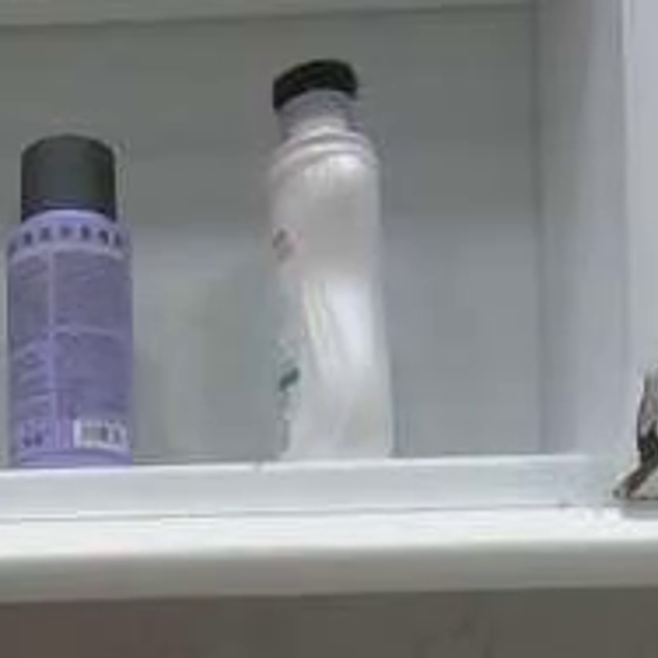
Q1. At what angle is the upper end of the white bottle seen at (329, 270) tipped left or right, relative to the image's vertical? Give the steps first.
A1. Ends: upper (319, 60); lower (338, 461)
Result: left by 3 degrees

